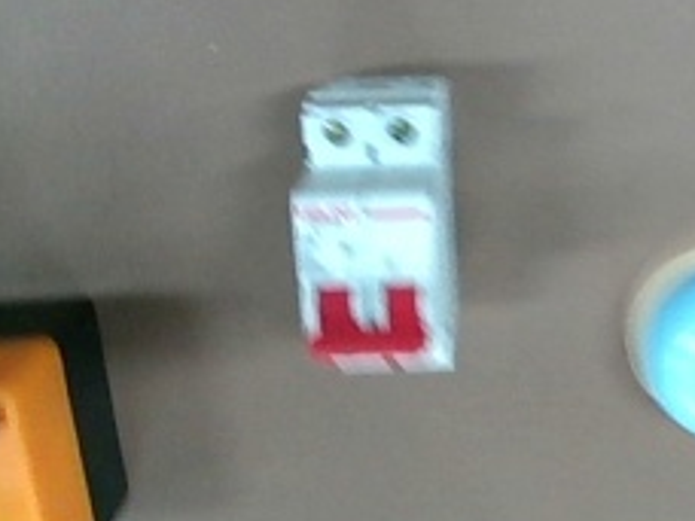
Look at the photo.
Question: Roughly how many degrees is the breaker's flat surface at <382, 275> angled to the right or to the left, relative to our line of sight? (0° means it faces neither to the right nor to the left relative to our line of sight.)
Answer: to the left by 4 degrees

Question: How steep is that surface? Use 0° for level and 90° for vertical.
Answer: 10 degrees

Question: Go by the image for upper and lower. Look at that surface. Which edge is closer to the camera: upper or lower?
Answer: the upper edge

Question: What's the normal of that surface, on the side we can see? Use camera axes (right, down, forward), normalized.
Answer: (-0.09, 0.23, -0.97)

